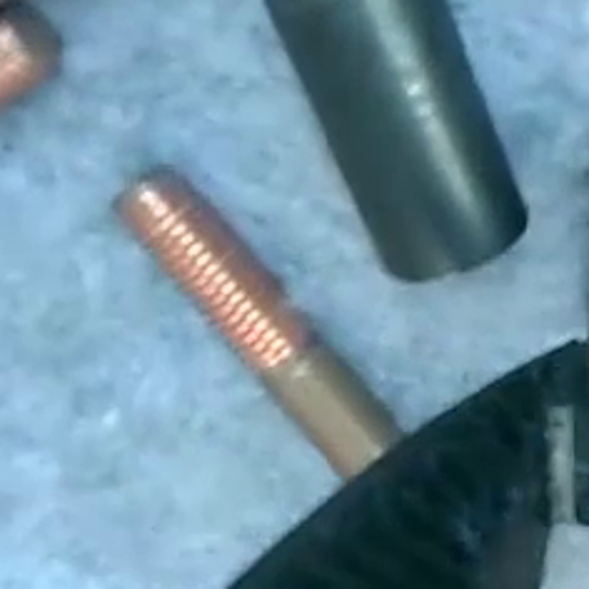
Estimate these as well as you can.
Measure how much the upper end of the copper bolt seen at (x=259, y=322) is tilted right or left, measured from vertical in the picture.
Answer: 40 degrees left.
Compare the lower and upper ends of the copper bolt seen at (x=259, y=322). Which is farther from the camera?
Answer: Lower.
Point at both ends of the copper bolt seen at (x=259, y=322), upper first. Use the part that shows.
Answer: (x=140, y=178) and (x=373, y=461)
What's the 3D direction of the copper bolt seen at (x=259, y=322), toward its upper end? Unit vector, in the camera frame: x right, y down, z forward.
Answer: x=-0.60, y=-0.77, z=-0.21
